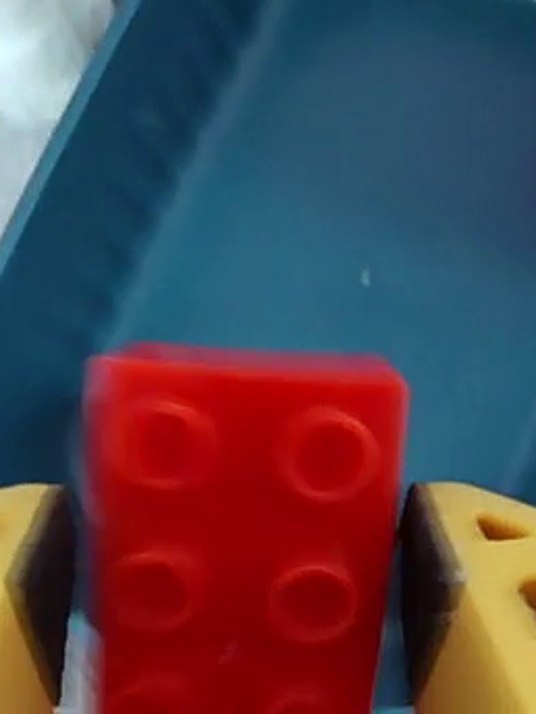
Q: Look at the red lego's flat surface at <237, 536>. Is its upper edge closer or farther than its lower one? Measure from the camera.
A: Closer
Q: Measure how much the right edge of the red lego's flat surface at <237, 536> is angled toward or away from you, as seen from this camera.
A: 1° away from me
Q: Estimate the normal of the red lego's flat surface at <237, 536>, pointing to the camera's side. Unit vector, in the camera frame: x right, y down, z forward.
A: (0.04, 0.20, -0.98)
